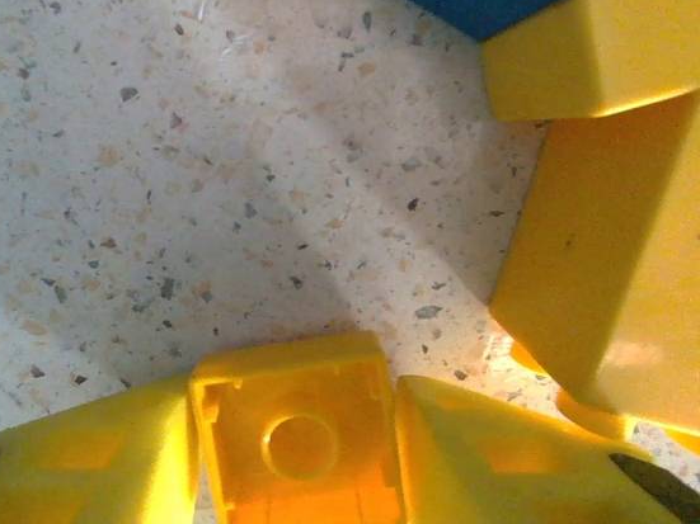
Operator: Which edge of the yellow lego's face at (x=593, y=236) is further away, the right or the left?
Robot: Left
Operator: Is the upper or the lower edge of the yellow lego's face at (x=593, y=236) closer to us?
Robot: Lower
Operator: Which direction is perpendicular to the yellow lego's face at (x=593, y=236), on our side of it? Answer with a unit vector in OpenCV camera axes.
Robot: x=-0.96, y=-0.22, z=-0.19
